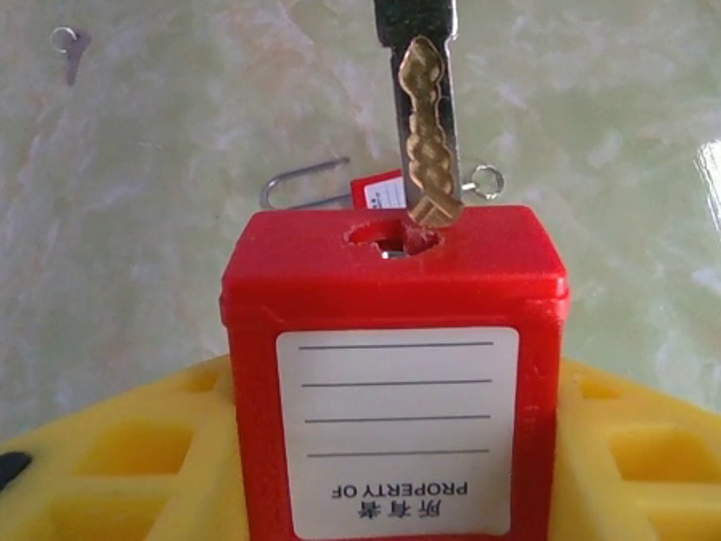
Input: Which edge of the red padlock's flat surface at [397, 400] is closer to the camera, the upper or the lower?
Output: the upper edge
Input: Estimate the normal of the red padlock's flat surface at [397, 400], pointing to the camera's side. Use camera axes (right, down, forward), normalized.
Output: x=-0.04, y=0.45, z=-0.89
